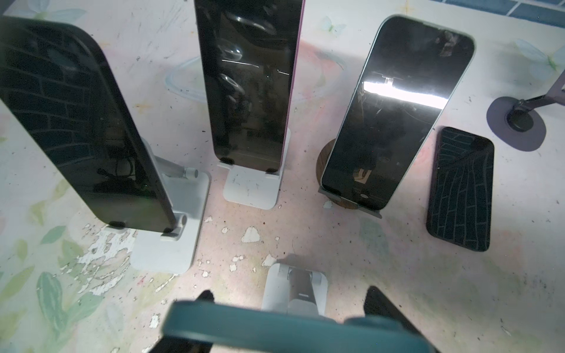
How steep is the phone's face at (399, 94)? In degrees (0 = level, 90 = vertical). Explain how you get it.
Normal (right, down, forward): [-0.27, 0.39, -0.88]
Up: [0.01, -0.34, -0.94]
Result: 46°

